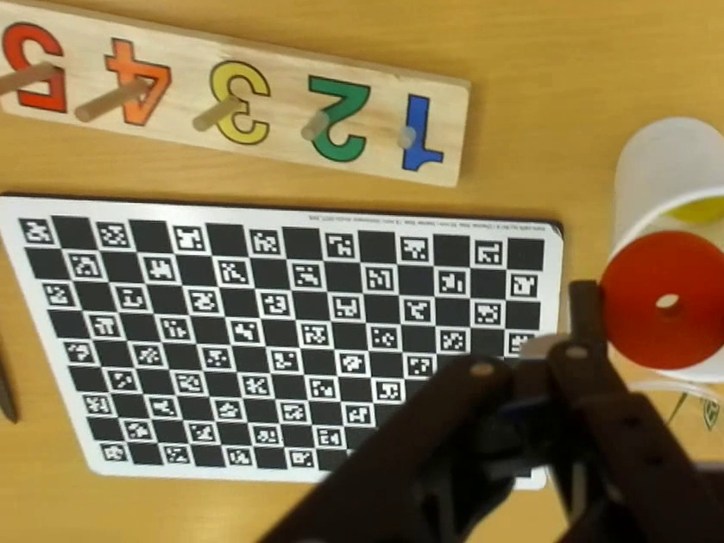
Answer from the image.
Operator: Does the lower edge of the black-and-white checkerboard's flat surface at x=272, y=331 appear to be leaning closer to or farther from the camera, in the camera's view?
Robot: farther
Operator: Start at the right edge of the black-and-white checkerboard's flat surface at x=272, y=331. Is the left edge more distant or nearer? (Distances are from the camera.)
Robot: more distant
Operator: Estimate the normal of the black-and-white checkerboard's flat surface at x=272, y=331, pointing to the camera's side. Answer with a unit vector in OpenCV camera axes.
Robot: x=-0.25, y=0.50, z=-0.83
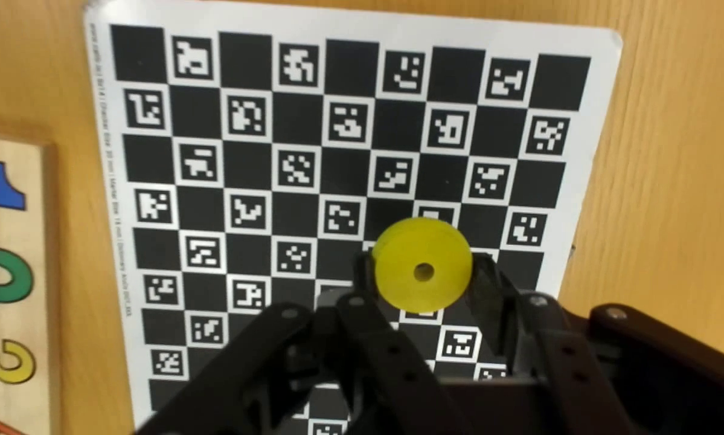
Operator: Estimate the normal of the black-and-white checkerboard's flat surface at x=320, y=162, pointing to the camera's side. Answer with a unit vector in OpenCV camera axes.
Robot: x=0.04, y=0.34, z=-0.94
